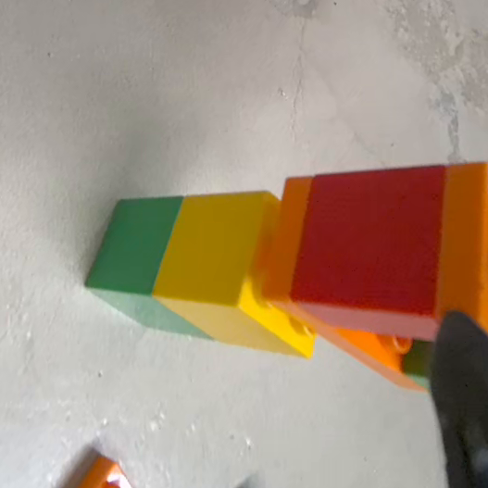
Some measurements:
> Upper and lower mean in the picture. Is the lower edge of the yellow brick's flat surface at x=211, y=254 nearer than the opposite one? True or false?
True.
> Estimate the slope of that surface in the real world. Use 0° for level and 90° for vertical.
88°.
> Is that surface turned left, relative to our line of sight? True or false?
True.
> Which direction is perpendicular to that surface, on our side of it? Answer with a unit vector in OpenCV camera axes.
x=-0.63, y=-0.40, z=-0.66
